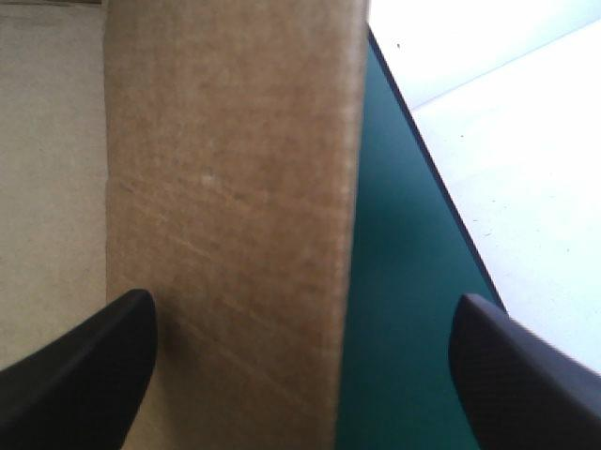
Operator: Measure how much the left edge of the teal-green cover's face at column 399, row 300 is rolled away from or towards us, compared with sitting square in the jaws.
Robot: 0°
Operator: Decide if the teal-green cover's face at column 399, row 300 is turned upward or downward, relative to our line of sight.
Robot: downward
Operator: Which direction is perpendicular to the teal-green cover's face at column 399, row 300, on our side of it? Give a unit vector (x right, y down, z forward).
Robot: [0.00, 0.23, -0.97]
